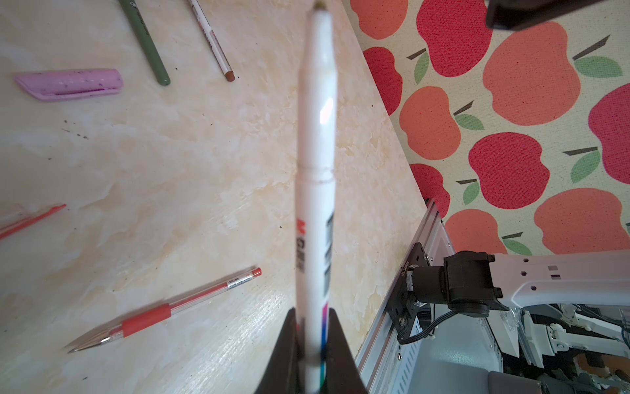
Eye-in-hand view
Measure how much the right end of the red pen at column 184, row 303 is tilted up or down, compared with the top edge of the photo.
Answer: 23 degrees up
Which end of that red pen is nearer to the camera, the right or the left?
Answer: The left end
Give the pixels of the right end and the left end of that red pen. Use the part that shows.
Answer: column 261, row 270 and column 68, row 352
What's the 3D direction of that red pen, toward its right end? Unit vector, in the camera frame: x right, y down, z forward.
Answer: x=0.67, y=-0.11, z=0.73
